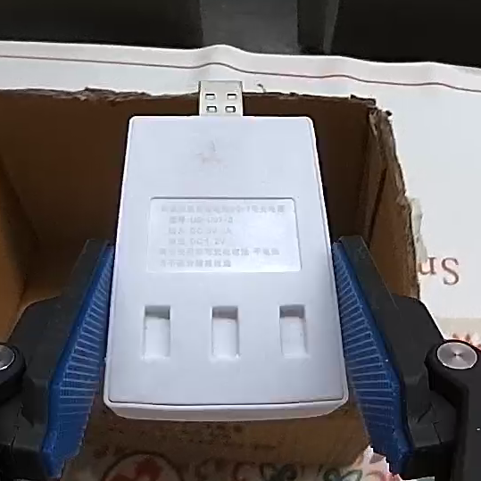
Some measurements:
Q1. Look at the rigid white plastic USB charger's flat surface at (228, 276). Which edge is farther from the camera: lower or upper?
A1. The upper edge.

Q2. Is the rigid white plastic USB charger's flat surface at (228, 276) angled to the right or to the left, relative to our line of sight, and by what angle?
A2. 1 deg to the left.

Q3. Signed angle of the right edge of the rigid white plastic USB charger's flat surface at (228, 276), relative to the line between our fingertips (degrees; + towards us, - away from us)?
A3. 2

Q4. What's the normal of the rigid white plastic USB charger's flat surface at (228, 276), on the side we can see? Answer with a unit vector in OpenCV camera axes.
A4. x=0.01, y=-0.40, z=-0.91

